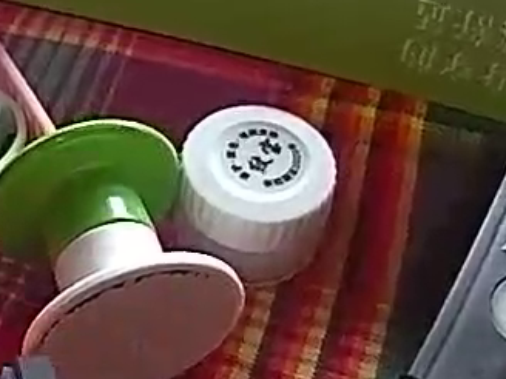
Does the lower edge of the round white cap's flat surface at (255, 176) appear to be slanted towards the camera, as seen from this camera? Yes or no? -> Yes.
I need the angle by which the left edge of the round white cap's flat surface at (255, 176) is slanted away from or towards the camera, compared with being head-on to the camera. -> 9° towards the camera.
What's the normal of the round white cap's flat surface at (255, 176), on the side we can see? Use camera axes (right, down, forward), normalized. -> x=0.12, y=-0.64, z=-0.76
